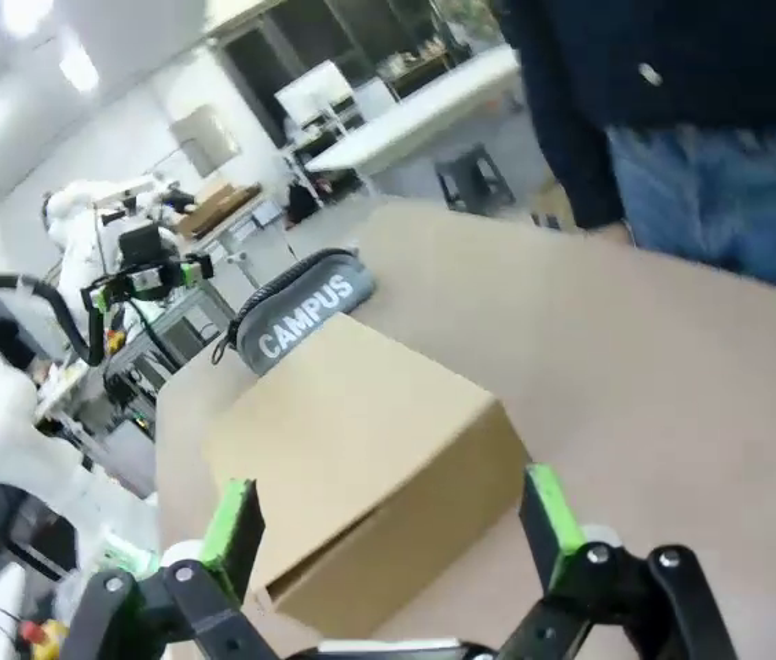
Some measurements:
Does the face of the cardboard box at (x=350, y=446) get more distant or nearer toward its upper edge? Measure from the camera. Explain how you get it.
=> Normal (right, down, forward): (-0.50, -0.73, -0.47)
Result: more distant
